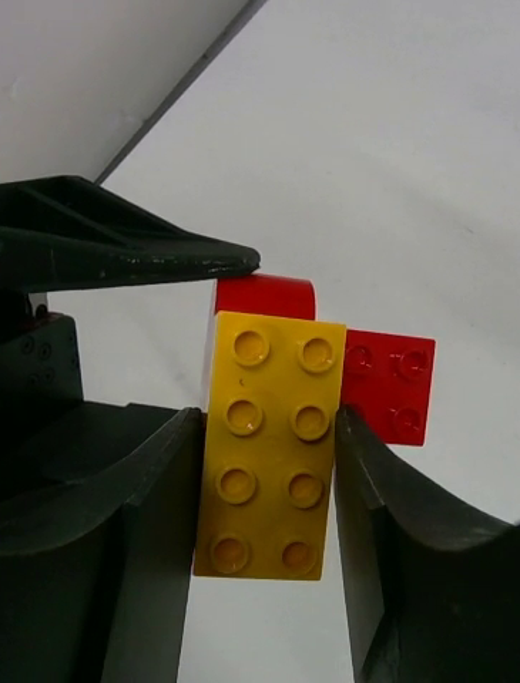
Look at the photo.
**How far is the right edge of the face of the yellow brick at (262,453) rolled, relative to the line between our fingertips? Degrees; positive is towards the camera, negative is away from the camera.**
-7

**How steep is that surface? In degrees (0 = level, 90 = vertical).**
36 deg

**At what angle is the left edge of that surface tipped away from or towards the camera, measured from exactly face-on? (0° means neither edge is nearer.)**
4 deg towards

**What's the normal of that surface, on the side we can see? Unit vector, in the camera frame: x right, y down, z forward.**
x=0.06, y=-0.03, z=-1.00

